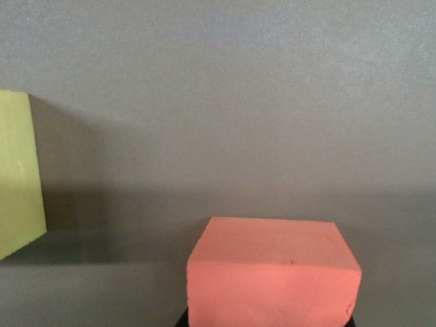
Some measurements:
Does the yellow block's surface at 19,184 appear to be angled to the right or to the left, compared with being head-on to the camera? right
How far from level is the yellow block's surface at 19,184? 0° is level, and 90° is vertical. 87°
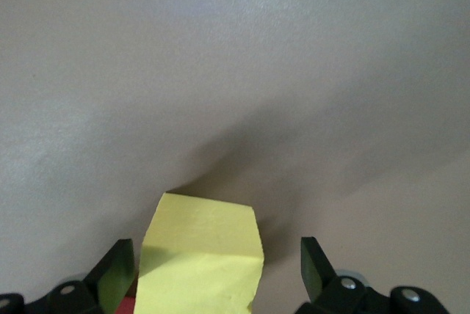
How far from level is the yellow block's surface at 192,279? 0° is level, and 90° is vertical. 3°
